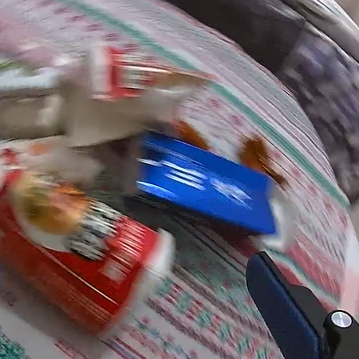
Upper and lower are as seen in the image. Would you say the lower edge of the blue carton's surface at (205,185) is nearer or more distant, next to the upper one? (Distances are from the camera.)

nearer

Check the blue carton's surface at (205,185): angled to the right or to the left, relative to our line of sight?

right

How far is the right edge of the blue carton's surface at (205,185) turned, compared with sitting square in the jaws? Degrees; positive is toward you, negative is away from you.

-17

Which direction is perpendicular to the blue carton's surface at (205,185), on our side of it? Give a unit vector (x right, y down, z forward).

(0.43, -0.56, -0.70)

